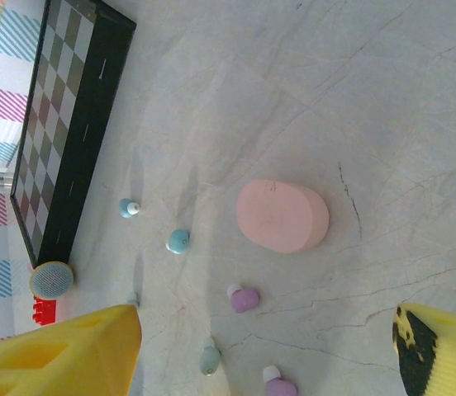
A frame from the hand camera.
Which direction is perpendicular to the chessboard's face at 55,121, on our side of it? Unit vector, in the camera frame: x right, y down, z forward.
x=-0.73, y=-0.01, z=-0.69
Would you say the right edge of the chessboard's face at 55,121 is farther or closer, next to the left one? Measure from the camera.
Closer
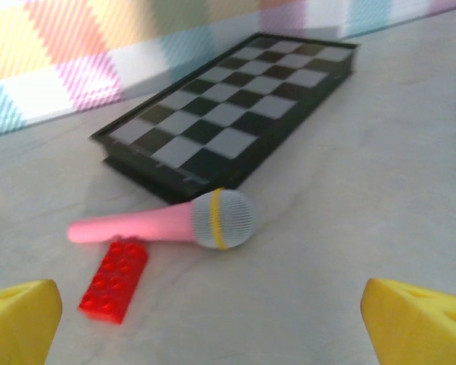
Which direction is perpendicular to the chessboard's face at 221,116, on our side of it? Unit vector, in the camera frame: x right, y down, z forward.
x=-0.11, y=-0.71, z=-0.70
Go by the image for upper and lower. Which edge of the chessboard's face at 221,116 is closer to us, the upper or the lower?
Lower
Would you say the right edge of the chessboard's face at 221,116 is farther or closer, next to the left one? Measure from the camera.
Closer
